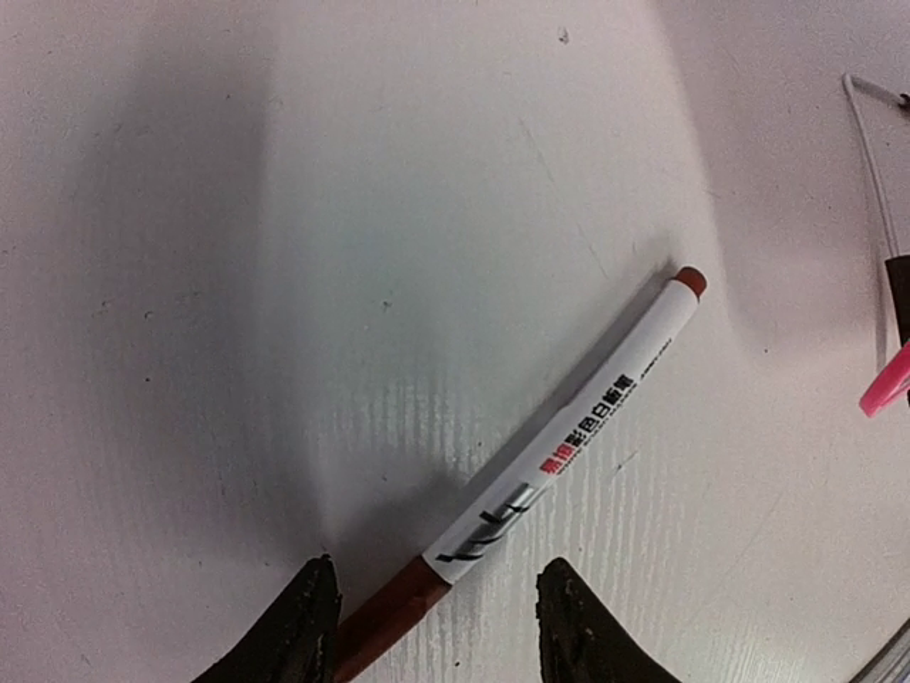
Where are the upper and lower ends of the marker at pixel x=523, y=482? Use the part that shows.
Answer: x=698, y=271 and x=323, y=670
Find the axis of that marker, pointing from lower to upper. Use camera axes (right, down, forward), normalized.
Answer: (0.69, -0.70, 0.17)
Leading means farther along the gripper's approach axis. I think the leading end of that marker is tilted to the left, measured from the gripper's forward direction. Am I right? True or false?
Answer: False
